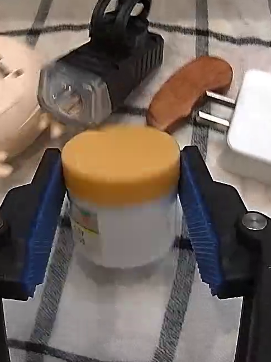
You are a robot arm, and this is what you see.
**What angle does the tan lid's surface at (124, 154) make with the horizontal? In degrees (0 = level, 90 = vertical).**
25 deg

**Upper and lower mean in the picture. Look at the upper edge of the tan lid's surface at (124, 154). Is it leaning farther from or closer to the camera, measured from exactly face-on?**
farther from the camera

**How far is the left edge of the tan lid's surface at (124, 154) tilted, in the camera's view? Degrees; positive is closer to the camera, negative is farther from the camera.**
-1

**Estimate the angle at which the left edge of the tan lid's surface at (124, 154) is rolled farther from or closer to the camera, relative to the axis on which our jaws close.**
2 deg farther from the camera

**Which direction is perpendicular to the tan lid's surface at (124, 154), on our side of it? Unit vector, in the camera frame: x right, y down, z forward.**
[0.00, -0.68, -0.73]

